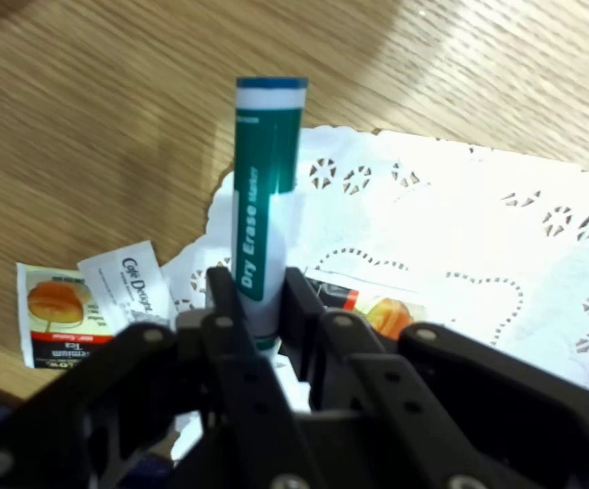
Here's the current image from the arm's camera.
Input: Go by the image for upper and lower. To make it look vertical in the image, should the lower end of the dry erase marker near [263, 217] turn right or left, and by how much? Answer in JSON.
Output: {"turn": "right", "degrees": 3}
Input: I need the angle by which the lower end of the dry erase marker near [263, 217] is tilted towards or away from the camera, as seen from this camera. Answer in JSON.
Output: {"direction": "away", "degrees": 24}
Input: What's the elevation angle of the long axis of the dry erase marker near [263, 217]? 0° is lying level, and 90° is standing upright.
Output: 1 deg
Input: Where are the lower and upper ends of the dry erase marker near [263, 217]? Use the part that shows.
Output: [255, 353] and [271, 77]
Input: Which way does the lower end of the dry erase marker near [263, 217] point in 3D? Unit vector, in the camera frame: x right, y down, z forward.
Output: (-0.08, 0.90, 0.43)
